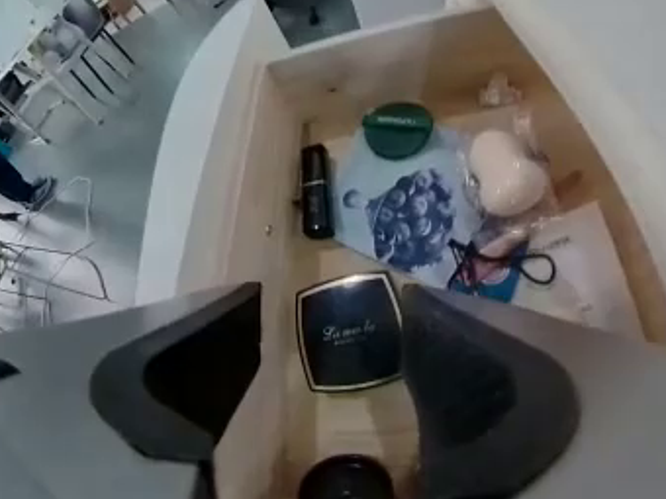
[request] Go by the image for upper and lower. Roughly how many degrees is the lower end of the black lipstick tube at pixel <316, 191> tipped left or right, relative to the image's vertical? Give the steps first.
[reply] Ends: lower <318, 239>; upper <314, 144>
Result: 2° right
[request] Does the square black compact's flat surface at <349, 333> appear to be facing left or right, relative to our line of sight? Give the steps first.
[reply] Normal (right, down, forward): x=-0.29, y=-0.23, z=-0.93
Result: left
